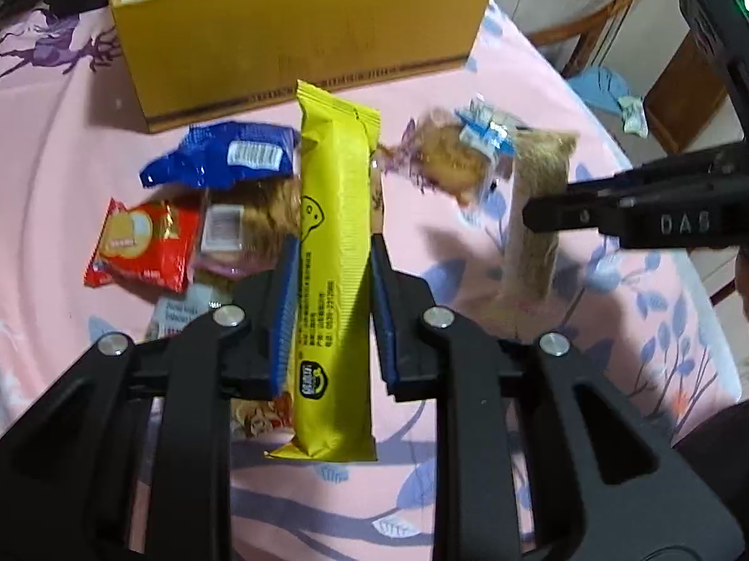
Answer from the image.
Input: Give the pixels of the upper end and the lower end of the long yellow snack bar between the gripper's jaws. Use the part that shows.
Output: x=341, y=81 and x=329, y=462
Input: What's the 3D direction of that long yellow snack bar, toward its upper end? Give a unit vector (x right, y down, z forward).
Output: x=0.00, y=-0.99, z=0.15
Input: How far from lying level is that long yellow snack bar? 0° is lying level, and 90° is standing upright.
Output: 13°.
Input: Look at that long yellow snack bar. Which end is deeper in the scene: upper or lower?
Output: Upper.
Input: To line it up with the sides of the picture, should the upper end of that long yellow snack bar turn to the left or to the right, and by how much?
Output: Turn it 2° left.
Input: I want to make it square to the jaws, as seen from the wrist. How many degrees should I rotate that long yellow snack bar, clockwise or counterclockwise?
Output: Turn it 3° CCW.
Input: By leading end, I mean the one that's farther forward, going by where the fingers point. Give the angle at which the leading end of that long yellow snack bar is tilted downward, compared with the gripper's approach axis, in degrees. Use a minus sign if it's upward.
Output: -47
